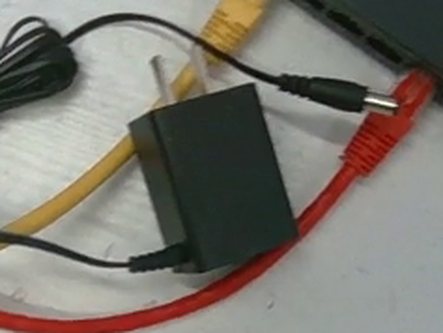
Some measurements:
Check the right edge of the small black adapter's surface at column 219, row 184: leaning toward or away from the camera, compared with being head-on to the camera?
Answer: away
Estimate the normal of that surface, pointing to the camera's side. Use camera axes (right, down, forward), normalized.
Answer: [0.37, -0.15, -0.92]
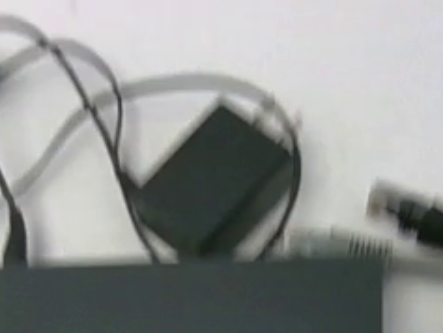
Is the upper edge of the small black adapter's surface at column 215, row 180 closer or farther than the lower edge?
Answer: farther
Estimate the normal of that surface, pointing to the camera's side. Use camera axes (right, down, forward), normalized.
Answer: [-0.12, -0.53, -0.84]
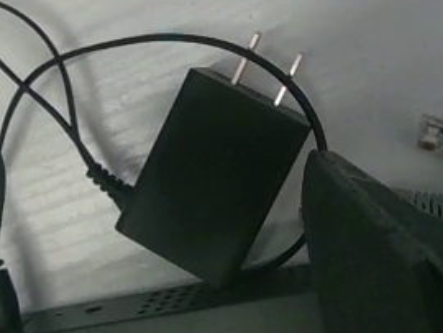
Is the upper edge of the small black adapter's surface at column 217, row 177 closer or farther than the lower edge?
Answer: closer
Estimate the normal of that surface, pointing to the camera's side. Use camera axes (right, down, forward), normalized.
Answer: [-0.15, 0.15, -0.98]
